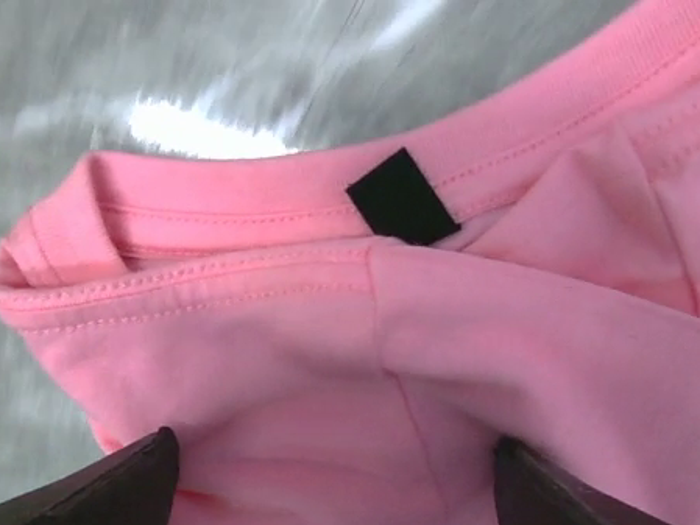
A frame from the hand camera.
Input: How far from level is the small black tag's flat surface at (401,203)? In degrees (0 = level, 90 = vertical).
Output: 2 degrees
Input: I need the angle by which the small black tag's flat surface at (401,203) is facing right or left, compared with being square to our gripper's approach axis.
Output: Left by 5 degrees
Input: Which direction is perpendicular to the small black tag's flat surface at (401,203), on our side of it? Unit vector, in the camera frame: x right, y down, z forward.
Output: [-0.10, 0.09, -0.99]
